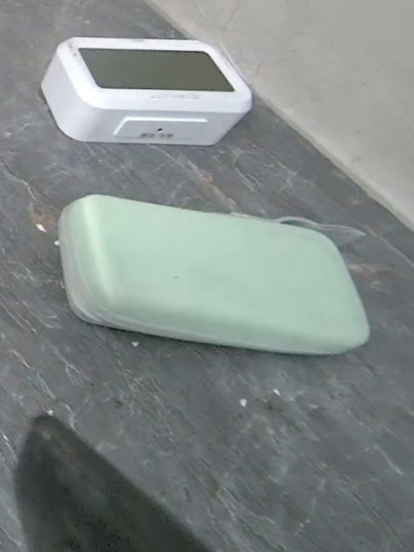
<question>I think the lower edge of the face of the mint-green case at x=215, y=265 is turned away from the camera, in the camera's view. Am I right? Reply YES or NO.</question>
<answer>NO</answer>
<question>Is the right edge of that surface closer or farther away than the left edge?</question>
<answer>farther away</answer>
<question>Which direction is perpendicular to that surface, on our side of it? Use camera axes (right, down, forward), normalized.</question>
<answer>x=0.60, y=-0.37, z=-0.71</answer>
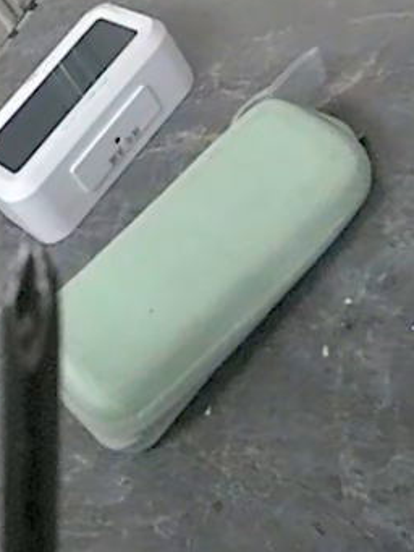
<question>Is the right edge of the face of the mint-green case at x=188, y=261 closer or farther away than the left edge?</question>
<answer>closer</answer>
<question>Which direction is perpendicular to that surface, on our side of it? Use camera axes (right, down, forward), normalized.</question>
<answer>x=-0.33, y=-0.54, z=-0.78</answer>
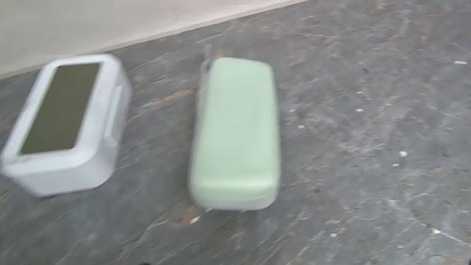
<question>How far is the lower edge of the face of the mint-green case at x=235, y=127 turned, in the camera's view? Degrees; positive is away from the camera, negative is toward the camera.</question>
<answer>-41</answer>
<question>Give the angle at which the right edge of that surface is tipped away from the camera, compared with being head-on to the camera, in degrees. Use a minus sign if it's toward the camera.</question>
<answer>2</answer>
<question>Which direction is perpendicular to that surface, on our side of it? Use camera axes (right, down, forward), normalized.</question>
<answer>x=0.03, y=-0.64, z=-0.77</answer>
